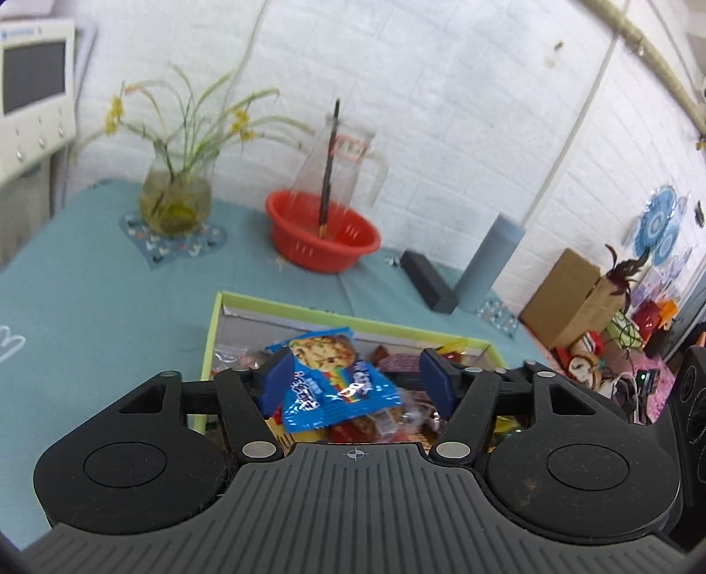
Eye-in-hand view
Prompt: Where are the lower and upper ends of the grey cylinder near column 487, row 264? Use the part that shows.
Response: column 460, row 307 and column 513, row 221

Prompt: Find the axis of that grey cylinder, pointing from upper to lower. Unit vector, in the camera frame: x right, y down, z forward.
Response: x=-0.37, y=0.79, z=0.49

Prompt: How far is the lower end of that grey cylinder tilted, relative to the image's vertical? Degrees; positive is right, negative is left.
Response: -31

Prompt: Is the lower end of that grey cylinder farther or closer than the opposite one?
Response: farther

